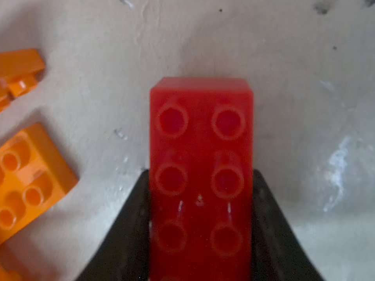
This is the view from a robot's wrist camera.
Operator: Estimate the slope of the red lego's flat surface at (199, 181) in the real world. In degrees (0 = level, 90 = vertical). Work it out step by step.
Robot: Normal (right, down, forward): (-0.10, 0.28, -0.95)
Up: (-0.17, 0.38, -0.91)
Result: 7°
